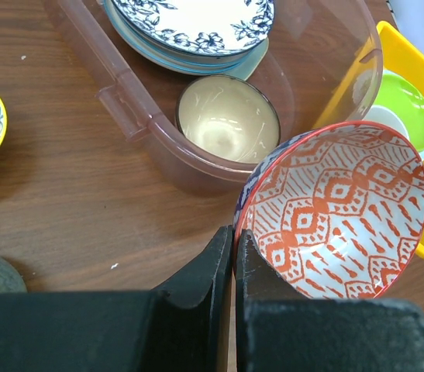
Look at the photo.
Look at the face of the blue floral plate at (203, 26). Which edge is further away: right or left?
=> Right.
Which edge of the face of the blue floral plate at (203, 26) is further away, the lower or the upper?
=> Upper.
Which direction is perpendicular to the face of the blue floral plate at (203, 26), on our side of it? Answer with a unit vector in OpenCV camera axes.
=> x=0.20, y=-0.36, z=-0.91
